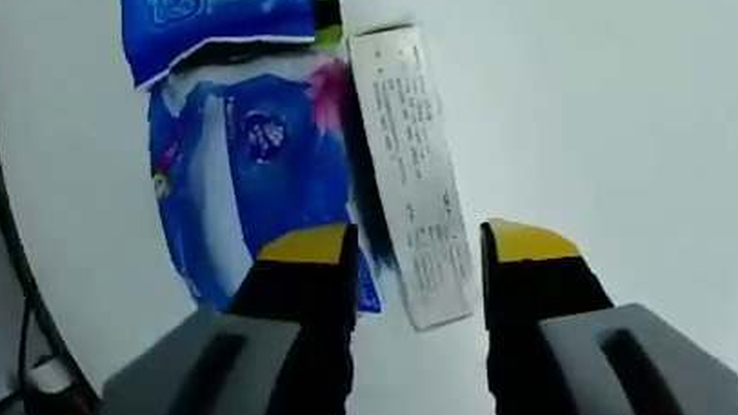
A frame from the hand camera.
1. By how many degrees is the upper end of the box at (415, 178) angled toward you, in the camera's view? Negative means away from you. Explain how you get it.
Ends: upper (385, 30); lower (447, 324)
Axis, lower to upper (right, down, forward): (-0.21, -0.95, -0.25)
Result: 14
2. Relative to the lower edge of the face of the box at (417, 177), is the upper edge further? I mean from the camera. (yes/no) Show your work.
Normal (right, down, forward): (0.09, 0.24, -0.97)
Result: No.
